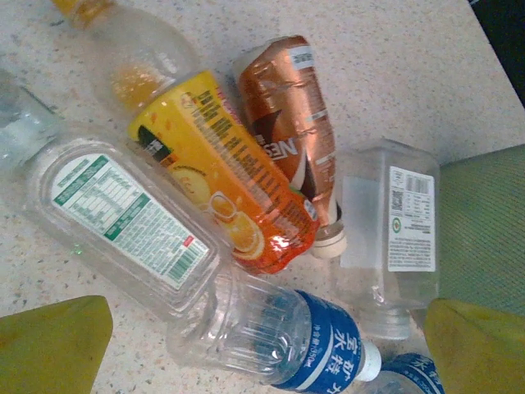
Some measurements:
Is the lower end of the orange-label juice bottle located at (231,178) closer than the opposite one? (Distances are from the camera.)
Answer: no
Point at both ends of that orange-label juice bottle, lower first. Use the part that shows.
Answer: (297,256) and (161,94)
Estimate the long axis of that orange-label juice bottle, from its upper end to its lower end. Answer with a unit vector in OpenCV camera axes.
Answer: (0.62, 0.75, 0.25)
